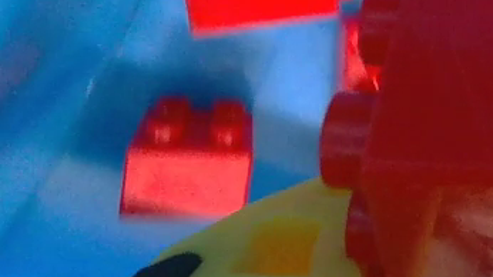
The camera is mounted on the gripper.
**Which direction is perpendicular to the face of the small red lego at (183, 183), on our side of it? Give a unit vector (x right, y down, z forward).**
x=-0.01, y=0.35, z=-0.94

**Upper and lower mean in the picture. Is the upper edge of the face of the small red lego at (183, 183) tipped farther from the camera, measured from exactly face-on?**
nope

